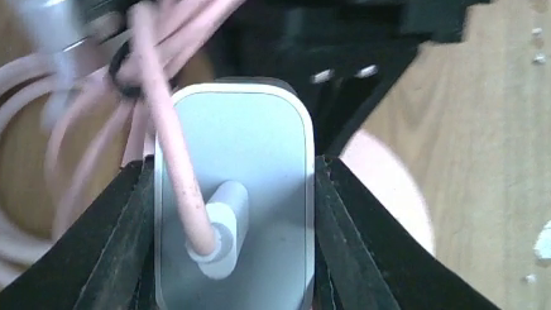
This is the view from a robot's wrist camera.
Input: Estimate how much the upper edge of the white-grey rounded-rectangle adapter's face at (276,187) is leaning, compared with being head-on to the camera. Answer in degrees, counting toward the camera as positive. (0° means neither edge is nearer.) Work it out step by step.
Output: Normal (right, down, forward): x=-0.08, y=0.14, z=-0.99
Result: 11
